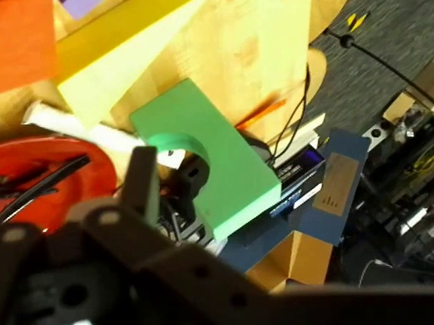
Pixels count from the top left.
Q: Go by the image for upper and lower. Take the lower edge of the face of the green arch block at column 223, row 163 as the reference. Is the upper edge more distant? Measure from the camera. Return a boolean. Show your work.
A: Normal (right, down, forward): [-0.07, -0.46, -0.89]
Result: True
